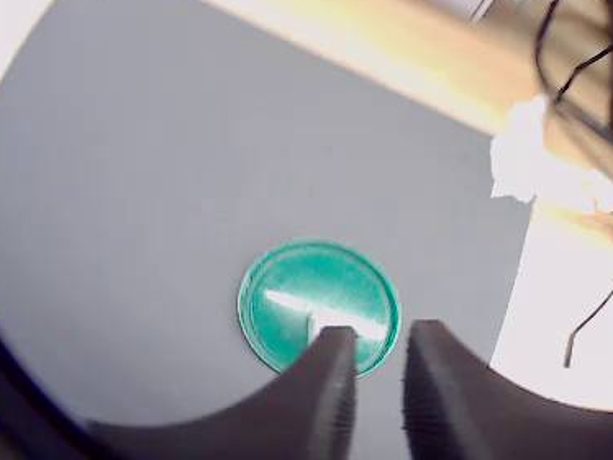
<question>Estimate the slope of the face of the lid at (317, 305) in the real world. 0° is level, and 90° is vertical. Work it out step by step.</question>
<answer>Normal (right, down, forward): (0.12, -0.27, -0.96)
Up: (0.13, -0.26, -0.96)
Result: 1 degree.</answer>
